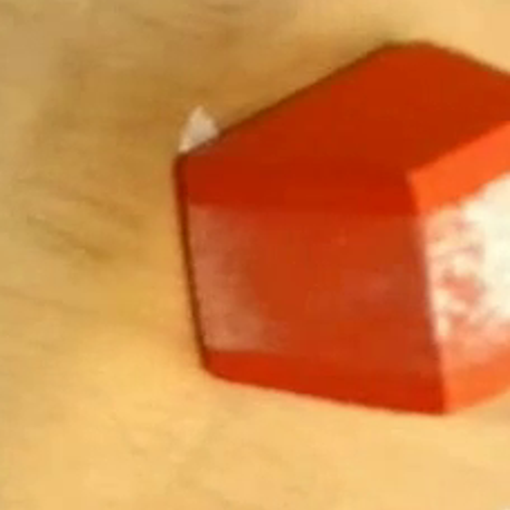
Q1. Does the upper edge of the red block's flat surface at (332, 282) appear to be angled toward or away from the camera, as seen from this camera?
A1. toward

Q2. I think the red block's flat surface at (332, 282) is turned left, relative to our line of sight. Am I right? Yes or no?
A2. yes

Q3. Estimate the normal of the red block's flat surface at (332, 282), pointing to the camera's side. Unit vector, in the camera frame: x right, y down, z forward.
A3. (-0.51, 0.48, -0.72)

